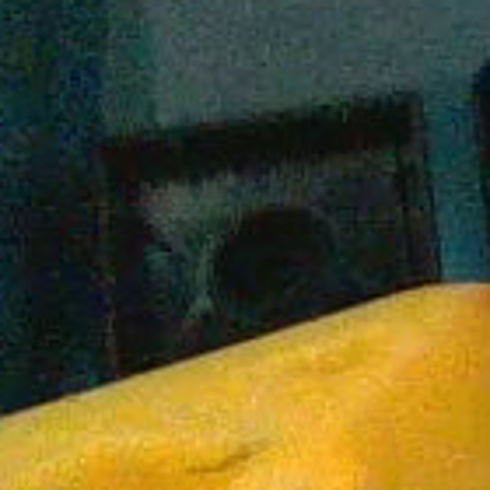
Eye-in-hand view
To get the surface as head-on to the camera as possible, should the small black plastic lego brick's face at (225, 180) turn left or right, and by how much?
Turn it right by 3°.

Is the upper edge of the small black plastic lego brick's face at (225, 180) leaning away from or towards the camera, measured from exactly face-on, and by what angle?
Away by 8°.

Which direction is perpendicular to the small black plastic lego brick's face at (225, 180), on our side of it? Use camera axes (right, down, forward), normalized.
x=-0.04, y=-0.09, z=-0.99

